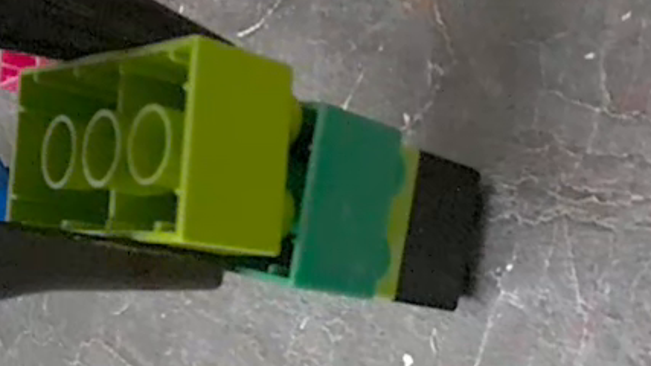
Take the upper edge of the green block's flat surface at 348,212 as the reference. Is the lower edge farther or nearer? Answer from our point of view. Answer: Farther.
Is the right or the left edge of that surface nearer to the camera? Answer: The left edge.
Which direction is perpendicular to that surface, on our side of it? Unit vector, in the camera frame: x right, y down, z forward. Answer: (0.62, 0.14, -0.77)
